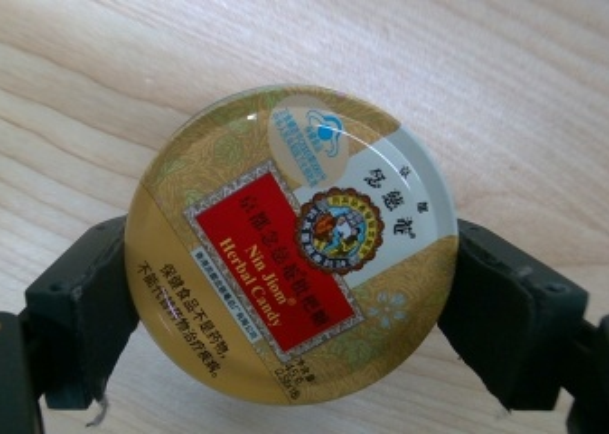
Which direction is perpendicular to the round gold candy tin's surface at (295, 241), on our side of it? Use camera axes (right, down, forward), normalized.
(0.10, 0.20, -0.97)
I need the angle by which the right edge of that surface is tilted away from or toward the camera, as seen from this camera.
Away from the camera by 5°.
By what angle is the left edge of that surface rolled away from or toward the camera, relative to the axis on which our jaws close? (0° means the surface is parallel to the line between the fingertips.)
Away from the camera by 2°.
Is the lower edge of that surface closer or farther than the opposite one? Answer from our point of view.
Farther.
